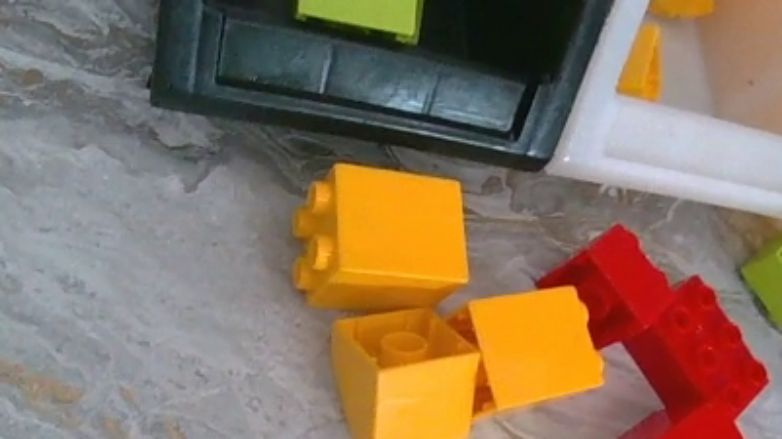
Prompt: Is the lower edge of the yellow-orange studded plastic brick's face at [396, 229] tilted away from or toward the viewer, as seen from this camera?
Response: toward the viewer

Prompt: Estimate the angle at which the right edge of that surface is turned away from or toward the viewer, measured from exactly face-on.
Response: away from the viewer by 23 degrees

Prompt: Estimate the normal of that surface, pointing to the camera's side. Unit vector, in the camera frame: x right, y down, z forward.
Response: x=0.36, y=-0.38, z=-0.85

